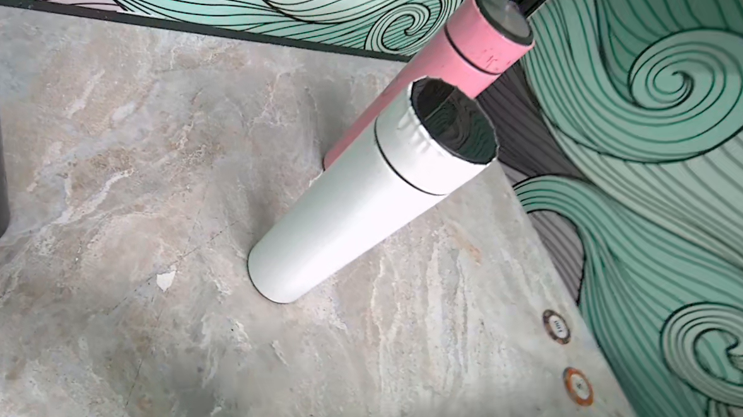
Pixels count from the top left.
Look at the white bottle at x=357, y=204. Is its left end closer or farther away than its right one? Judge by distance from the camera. Farther away.
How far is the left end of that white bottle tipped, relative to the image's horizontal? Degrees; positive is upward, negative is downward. -39
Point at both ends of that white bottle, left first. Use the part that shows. x=255, y=286 and x=480, y=106
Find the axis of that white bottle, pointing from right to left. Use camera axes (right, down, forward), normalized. x=-0.61, y=0.46, z=0.64
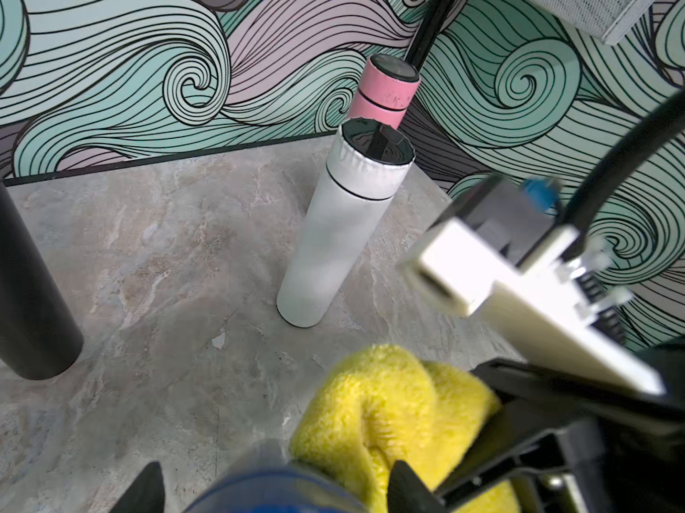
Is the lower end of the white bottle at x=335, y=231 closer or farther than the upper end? Farther.
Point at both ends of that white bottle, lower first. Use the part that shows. x=291, y=323 and x=385, y=124
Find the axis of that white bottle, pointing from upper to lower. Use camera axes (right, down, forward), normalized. x=-0.36, y=0.64, z=0.68
